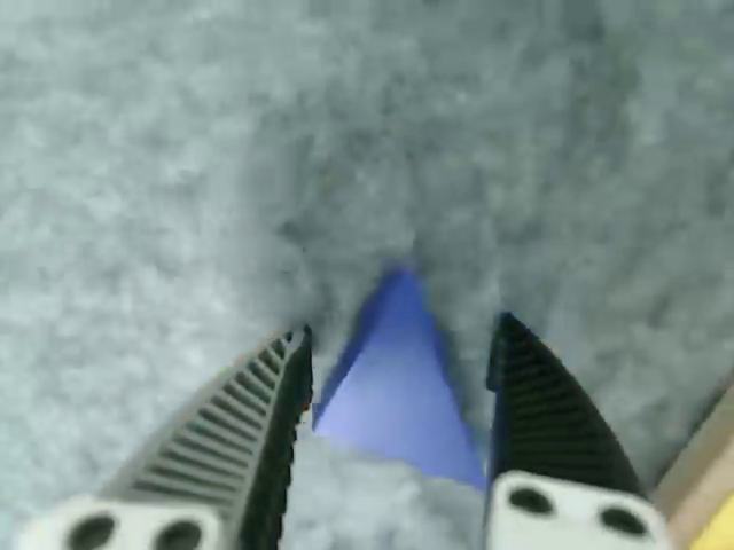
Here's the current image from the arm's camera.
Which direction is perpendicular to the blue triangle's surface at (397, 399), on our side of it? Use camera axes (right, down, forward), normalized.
(0.07, 0.43, -0.90)
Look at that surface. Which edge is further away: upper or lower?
lower
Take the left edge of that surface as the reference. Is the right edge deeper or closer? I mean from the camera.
deeper
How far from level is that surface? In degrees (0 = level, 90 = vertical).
3°
